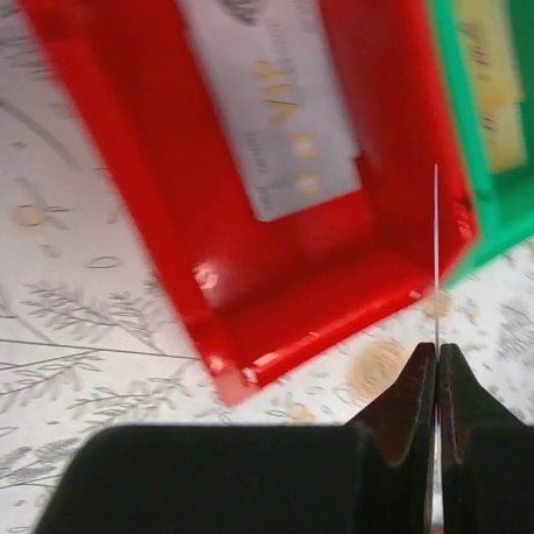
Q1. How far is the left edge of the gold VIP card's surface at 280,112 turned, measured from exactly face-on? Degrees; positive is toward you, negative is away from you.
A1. 17

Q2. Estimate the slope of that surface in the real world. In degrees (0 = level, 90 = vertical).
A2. 3°

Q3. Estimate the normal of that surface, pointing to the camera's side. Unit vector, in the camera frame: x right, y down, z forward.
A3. x=0.26, y=0.21, z=-0.94

